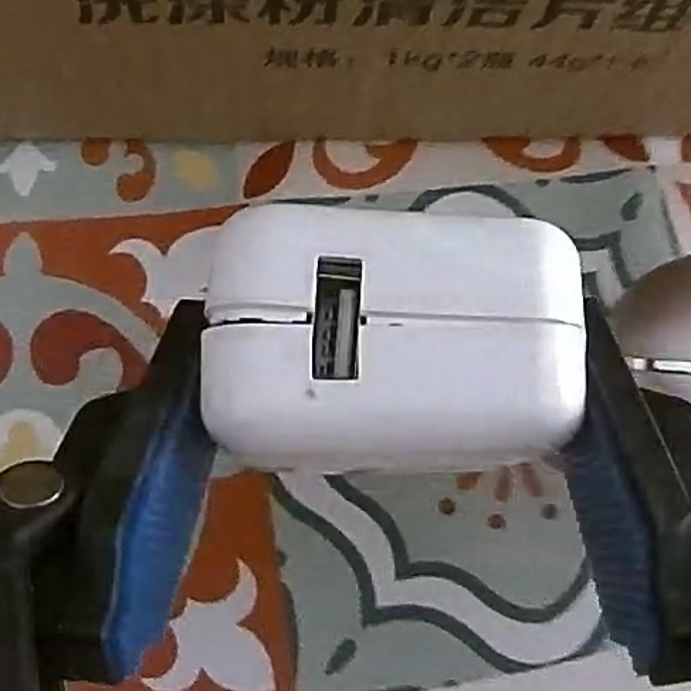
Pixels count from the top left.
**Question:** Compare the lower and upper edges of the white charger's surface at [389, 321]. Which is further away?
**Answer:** Upper

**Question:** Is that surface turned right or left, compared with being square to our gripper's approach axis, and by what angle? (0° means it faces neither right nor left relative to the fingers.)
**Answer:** Right by 6°

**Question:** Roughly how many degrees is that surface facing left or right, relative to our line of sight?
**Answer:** Right by 6°

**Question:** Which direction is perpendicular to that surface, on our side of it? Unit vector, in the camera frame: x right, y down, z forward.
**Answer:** [0.05, -0.18, -0.98]

